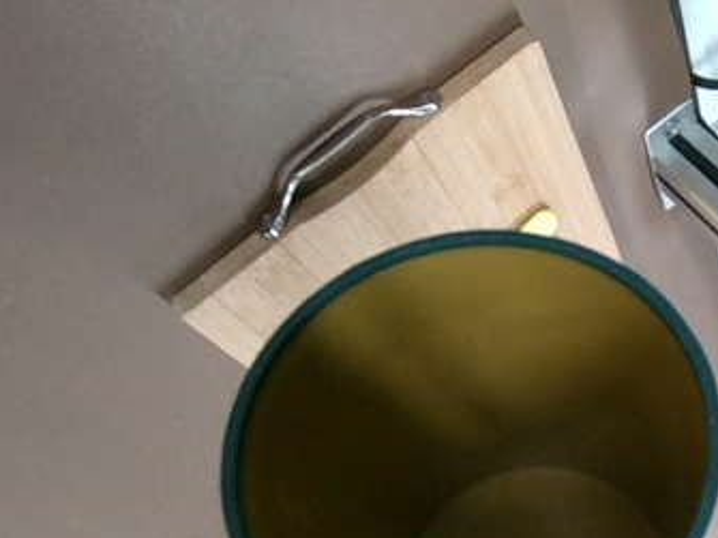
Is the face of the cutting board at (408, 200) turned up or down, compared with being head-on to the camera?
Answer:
Down
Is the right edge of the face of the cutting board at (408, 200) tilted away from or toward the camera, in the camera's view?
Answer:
Away
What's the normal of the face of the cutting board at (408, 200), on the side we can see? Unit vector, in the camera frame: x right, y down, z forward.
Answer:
(0.42, 0.57, -0.71)
